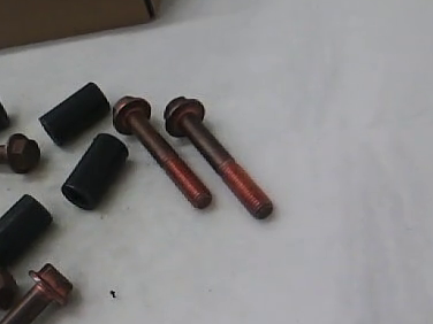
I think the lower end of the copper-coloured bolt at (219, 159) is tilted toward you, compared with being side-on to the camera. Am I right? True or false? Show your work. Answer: Ends: lower (268, 217); upper (171, 101)
Axis, upper to lower (right, down, forward): x=0.50, y=0.61, z=-0.62
Result: True
